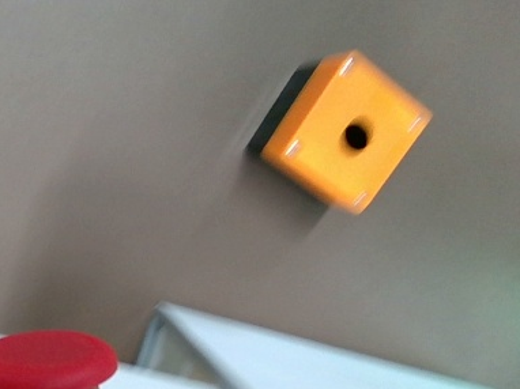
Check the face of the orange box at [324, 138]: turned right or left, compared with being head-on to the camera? right
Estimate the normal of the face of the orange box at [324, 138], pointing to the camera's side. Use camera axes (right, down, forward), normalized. x=0.42, y=0.12, z=-0.90
